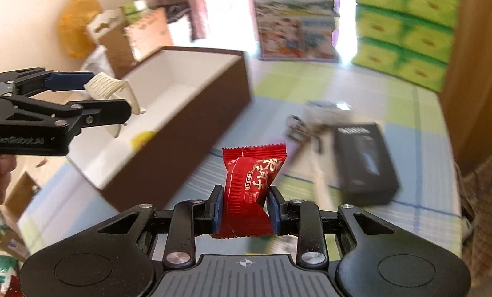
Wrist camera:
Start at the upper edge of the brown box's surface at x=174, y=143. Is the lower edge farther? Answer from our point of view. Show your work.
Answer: Normal (right, down, forward): x=0.86, y=0.30, z=-0.42
Result: Yep.
